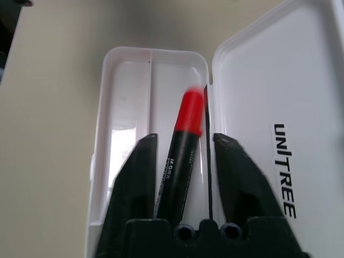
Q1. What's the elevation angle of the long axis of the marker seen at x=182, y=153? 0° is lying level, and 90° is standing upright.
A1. 8°

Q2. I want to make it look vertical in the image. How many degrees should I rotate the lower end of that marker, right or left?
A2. turn it 13° right

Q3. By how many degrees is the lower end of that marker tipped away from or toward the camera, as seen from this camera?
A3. 21° toward

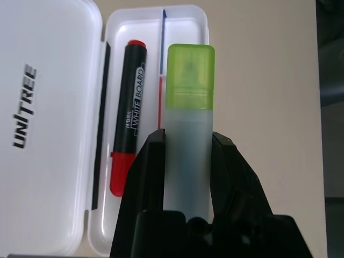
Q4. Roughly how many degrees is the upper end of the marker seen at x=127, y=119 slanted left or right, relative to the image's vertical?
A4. 7° right

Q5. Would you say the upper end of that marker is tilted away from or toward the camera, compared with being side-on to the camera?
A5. away

